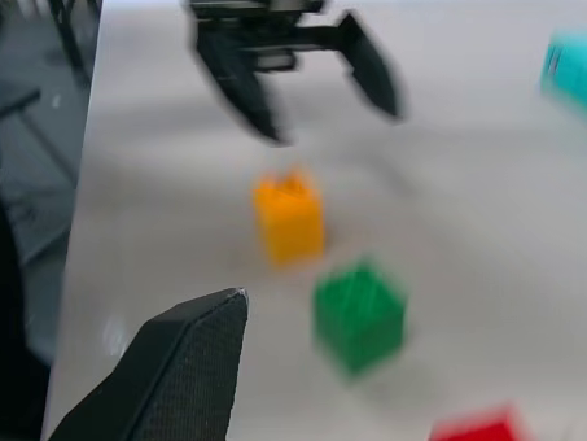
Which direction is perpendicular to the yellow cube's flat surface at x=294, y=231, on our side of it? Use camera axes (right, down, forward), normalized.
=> x=0.33, y=0.55, z=-0.77
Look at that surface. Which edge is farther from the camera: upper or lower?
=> Lower
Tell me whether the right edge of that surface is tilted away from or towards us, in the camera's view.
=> Away
